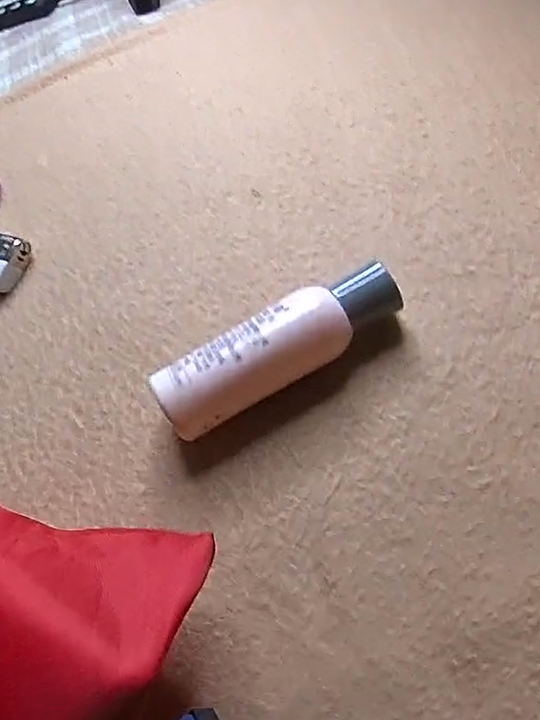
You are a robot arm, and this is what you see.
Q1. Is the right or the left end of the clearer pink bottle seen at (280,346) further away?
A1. right

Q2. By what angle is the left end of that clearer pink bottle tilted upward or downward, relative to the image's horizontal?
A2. 32 degrees down

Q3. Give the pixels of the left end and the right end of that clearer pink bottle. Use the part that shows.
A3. (165,418) and (394,277)

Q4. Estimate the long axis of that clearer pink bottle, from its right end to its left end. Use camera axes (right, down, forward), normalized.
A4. x=-0.84, y=0.53, z=-0.12

